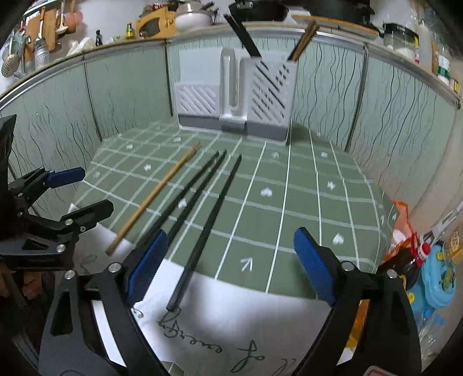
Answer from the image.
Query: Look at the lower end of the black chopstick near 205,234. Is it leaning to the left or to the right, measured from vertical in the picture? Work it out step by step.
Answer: Ends: lower 170,312; upper 241,154
Result: Left.
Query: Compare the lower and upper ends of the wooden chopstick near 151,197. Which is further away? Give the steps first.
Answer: Ends: lower 107,254; upper 200,142
Axis, upper to lower (right, down, forward): (-0.34, 0.65, -0.68)
Result: Upper.
